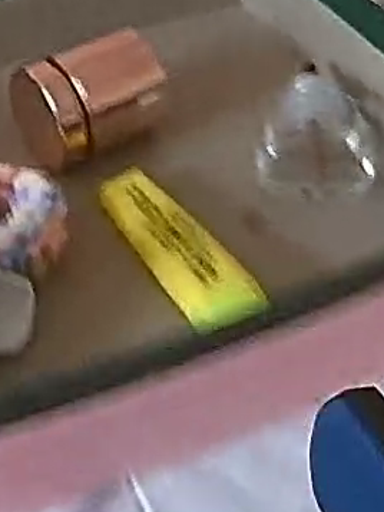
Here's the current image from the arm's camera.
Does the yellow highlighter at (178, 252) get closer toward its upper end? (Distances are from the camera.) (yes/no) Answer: no
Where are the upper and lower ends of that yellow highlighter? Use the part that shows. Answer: (107, 177) and (248, 326)
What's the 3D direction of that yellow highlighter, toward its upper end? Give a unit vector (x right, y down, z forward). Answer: x=-0.55, y=-0.56, z=0.62
